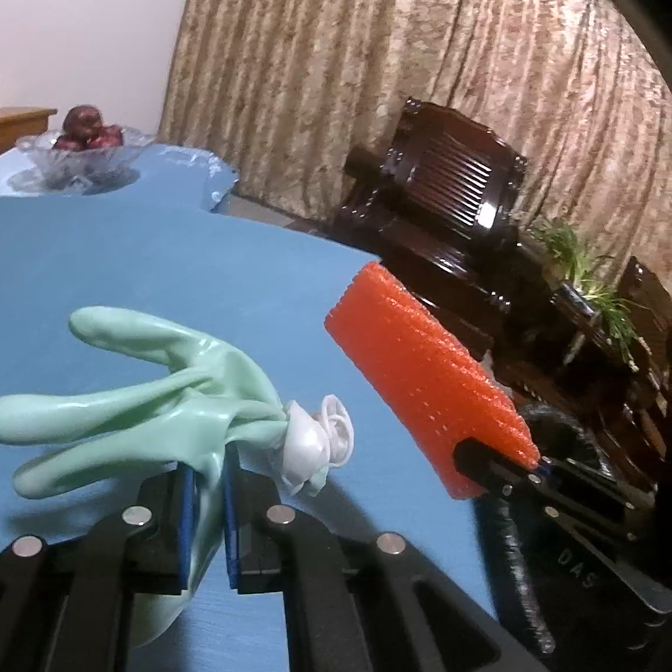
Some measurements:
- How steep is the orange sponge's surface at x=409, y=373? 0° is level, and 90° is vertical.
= 85 degrees
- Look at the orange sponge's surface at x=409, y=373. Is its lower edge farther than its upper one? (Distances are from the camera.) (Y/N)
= Y
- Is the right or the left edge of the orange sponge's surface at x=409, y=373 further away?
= left
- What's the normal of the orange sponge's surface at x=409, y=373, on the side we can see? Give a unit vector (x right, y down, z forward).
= (-0.42, 0.30, -0.86)
